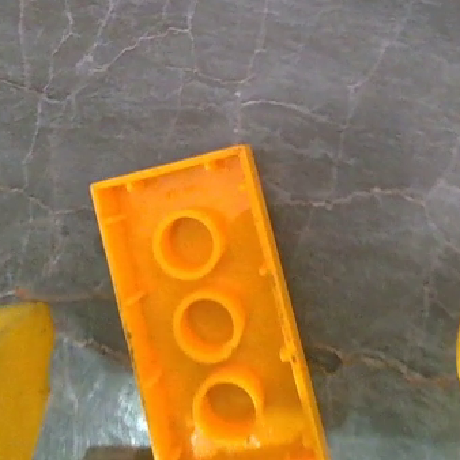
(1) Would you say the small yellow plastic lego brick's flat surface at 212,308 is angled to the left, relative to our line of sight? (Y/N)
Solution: Y
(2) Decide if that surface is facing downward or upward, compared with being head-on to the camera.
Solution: downward
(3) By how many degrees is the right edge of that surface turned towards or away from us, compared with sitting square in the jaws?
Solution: 10° towards us
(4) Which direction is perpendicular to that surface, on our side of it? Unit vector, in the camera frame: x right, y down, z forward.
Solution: x=-0.22, y=0.17, z=-0.96
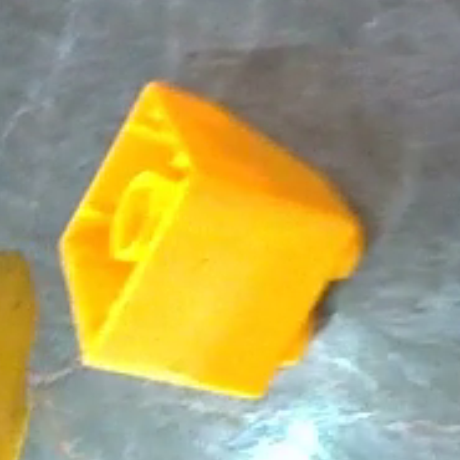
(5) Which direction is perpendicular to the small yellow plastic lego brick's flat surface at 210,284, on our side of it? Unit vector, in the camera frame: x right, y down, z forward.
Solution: x=0.28, y=0.53, z=-0.80
